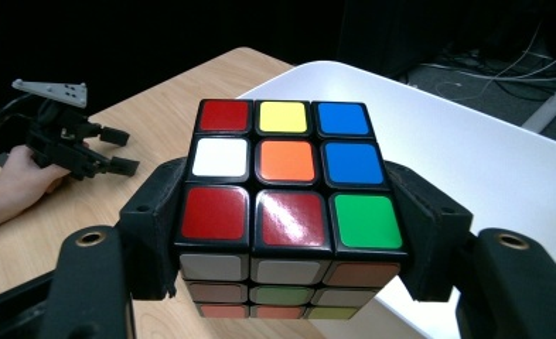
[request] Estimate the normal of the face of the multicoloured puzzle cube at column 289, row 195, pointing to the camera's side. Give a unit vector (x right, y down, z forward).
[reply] (0.08, -0.60, -0.80)
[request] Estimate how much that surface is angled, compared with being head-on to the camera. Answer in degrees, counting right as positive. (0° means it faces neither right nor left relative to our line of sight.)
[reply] 7
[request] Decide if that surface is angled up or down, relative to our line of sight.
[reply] Up.
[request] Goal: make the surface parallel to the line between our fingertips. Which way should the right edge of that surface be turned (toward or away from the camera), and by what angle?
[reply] Turn it toward the camera by 1 degree.
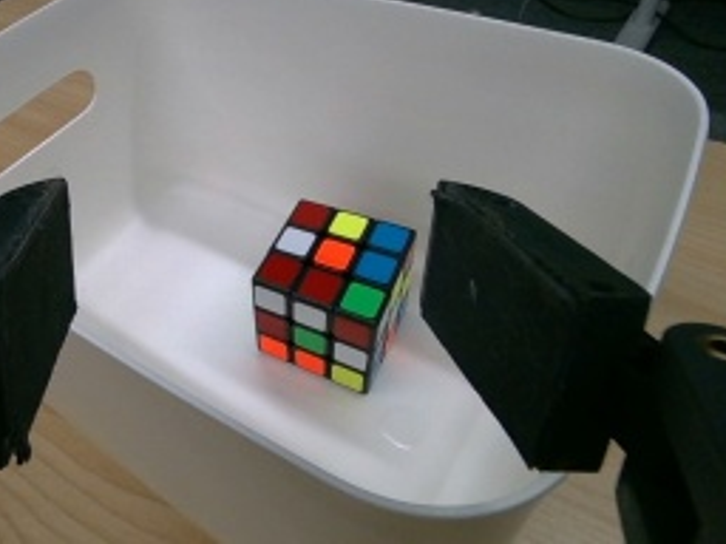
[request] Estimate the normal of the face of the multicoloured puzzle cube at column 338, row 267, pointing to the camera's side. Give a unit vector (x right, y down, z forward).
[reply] (0.05, -0.61, -0.79)
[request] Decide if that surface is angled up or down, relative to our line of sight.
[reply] Up.
